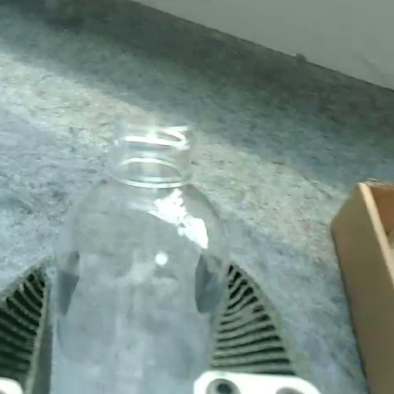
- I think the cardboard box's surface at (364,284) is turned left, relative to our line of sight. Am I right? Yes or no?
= yes
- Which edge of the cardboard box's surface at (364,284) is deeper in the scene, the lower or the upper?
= upper
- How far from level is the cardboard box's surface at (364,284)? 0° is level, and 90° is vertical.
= 88 degrees
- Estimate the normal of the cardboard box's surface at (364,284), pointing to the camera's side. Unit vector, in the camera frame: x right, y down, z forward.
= x=-0.97, y=-0.17, z=-0.15
